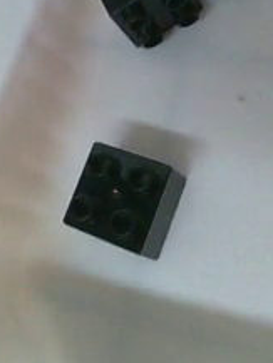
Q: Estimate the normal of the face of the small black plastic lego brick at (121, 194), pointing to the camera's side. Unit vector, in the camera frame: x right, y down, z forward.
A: (-0.25, -0.19, -0.95)
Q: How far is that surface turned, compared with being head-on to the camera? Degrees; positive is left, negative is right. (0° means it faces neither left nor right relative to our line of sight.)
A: 16
